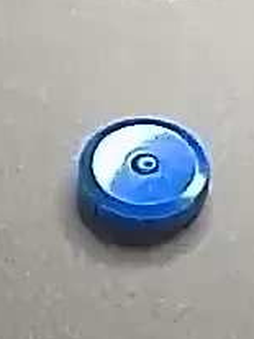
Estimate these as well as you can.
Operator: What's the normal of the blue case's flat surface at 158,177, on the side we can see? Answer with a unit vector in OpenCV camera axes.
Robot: [0.01, -0.61, -0.79]
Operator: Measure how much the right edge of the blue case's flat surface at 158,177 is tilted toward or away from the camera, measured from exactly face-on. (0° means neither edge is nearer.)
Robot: 2° away from the camera
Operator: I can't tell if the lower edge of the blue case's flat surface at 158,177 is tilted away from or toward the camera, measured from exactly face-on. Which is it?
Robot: Toward the camera
